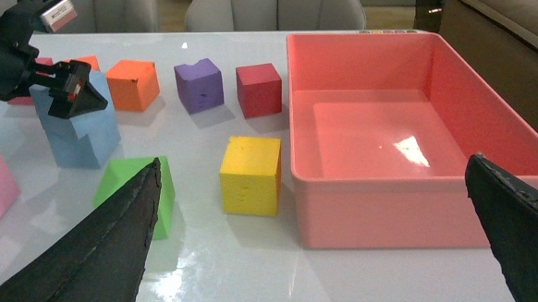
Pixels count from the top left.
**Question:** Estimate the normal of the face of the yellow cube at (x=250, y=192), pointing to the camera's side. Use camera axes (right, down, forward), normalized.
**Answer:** x=-0.10, y=0.65, z=-0.75

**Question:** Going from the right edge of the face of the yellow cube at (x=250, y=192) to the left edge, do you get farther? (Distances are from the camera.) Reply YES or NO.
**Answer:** YES

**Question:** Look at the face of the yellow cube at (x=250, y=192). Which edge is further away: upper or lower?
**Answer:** lower

